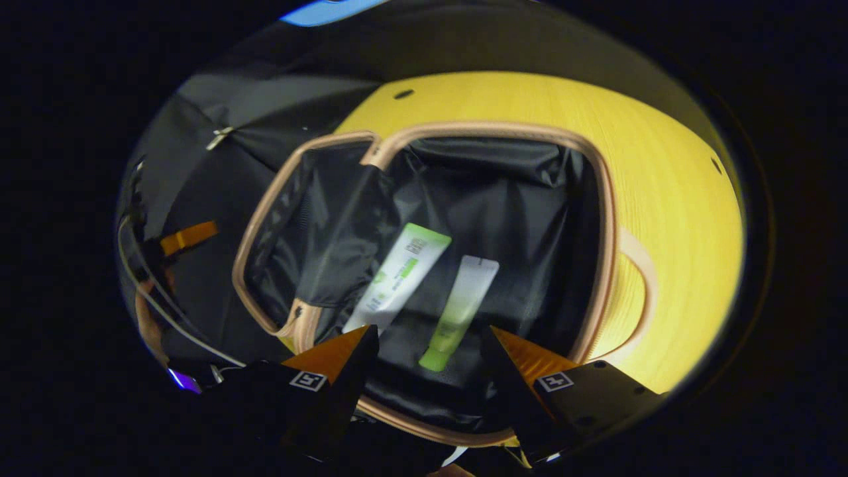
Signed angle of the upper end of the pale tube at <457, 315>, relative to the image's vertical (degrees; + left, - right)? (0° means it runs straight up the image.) -25
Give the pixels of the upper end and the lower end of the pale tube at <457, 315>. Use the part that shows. <482, 257> and <429, 370>
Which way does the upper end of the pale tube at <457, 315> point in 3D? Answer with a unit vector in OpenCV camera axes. [0.35, -0.93, 0.10]
